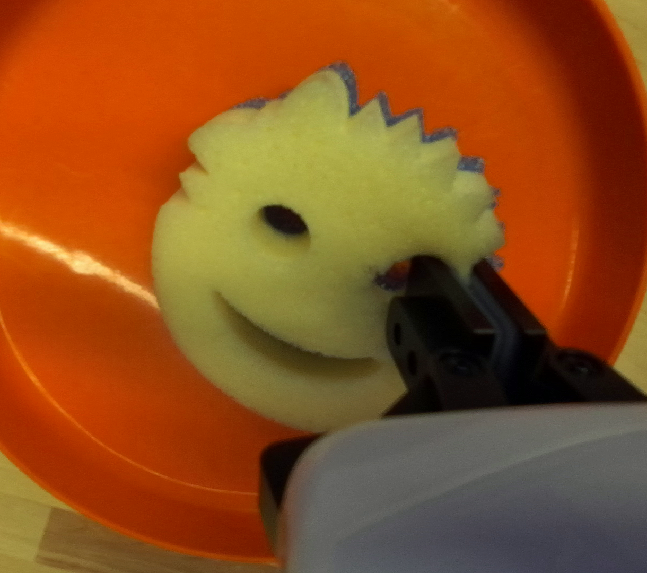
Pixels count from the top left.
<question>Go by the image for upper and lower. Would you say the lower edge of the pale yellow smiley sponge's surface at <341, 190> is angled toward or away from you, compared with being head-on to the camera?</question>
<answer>away from me</answer>
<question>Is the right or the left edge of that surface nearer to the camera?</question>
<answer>the right edge</answer>
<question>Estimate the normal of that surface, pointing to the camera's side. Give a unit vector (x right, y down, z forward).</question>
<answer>[-0.17, 0.49, -0.85]</answer>
